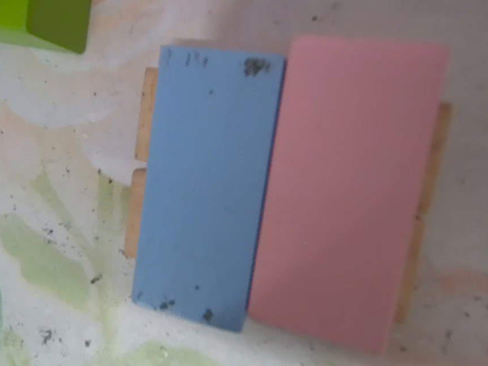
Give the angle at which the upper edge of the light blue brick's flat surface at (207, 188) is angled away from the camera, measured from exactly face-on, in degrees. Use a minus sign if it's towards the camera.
-6
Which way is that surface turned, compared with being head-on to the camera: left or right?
left
